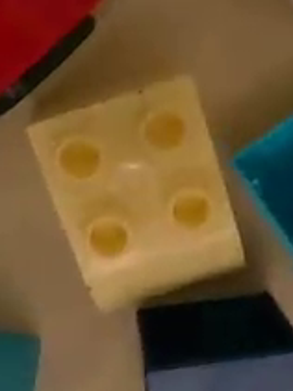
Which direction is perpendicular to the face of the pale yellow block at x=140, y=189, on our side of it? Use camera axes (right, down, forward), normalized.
[0.09, 0.28, -0.96]
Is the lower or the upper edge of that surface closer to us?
Upper.
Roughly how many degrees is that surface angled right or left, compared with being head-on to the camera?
Right by 5°.
